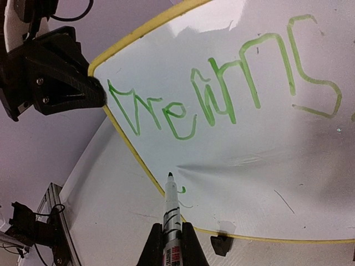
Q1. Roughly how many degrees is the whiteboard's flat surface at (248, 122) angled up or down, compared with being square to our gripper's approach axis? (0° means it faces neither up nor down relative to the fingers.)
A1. Down by 15°.

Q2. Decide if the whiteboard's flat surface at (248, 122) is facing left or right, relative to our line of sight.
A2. Left.

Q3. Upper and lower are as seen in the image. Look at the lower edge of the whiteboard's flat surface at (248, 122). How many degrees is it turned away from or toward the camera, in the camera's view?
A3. Away by 34°.

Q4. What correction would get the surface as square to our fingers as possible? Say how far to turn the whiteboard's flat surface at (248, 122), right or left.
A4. Turn it right by 27°.

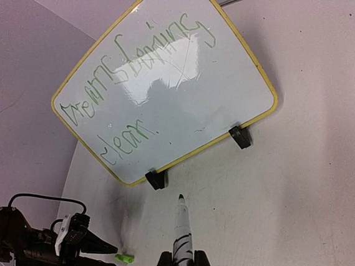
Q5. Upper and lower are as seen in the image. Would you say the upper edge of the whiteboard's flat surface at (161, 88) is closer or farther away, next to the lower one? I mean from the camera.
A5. Closer.

